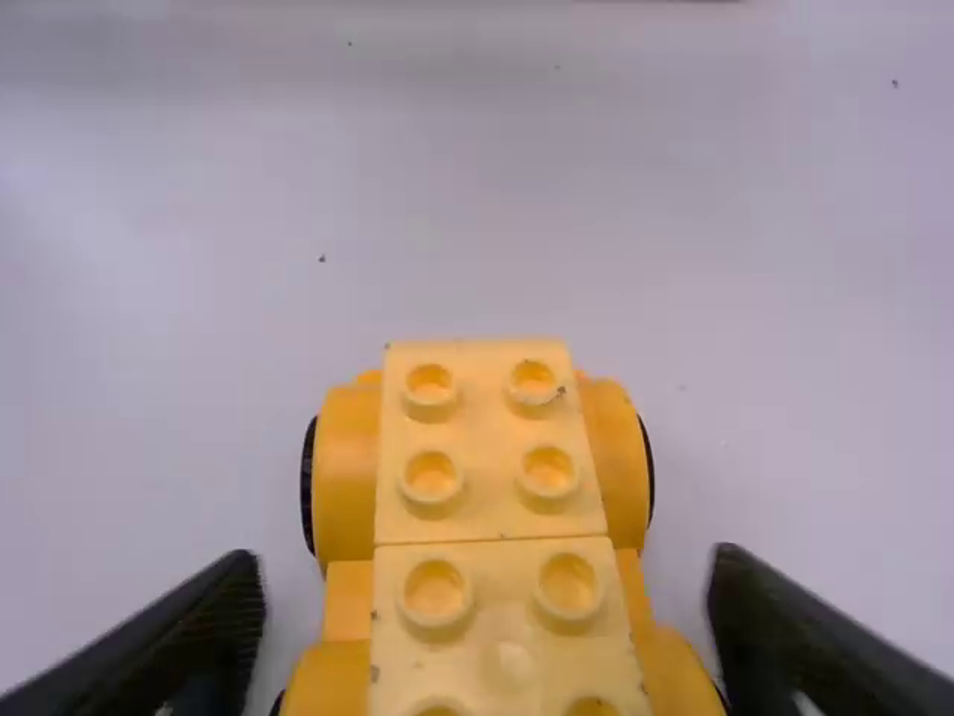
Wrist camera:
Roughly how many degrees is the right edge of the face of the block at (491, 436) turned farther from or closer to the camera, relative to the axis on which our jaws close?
farther from the camera by 2°

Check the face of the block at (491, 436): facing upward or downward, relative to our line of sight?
upward

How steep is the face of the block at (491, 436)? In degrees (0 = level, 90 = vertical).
1°

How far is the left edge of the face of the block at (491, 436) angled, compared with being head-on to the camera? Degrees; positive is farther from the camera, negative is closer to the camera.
-2

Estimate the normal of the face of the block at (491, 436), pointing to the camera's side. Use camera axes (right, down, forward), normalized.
x=0.01, y=-0.66, z=-0.75

